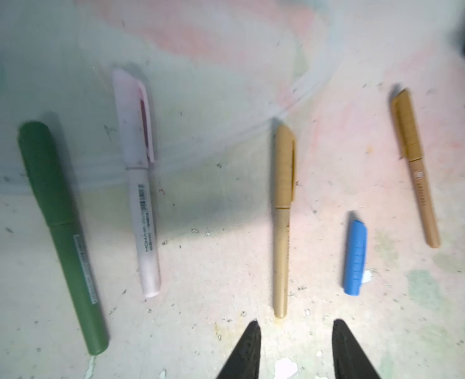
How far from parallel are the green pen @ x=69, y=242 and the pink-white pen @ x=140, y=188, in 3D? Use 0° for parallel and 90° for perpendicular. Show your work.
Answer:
Ends: upper x=34, y=121; lower x=100, y=353
Axis, lower to upper (right, down, forward): [-0.19, -0.98, 0.03]
Other ends: upper x=128, y=68; lower x=151, y=297
Other axis, lower to upper: [-0.08, -0.99, 0.07]
Result: 7°
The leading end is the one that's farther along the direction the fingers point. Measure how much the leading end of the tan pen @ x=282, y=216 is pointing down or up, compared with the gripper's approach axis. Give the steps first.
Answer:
Ends: upper x=283, y=119; lower x=280, y=318
Axis, lower to upper (right, down, forward): [0.02, -1.00, 0.04]
Fingers: [0.25, -0.38, 0.89]
Result: 65° up
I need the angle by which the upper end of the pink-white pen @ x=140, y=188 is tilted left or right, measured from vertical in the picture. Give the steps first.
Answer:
Ends: upper x=128, y=68; lower x=151, y=297
Result: 6° left
